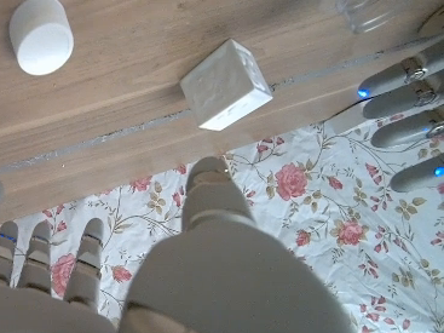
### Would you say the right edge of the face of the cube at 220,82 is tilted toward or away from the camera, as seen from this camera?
Toward

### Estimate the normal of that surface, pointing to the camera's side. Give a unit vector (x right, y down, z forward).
(-0.36, -0.03, -0.93)

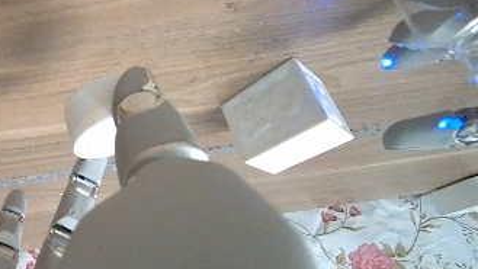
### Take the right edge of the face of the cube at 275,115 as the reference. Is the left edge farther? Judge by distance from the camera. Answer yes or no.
Yes

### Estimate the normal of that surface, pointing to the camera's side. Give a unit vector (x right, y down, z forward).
(-0.42, -0.25, -0.87)

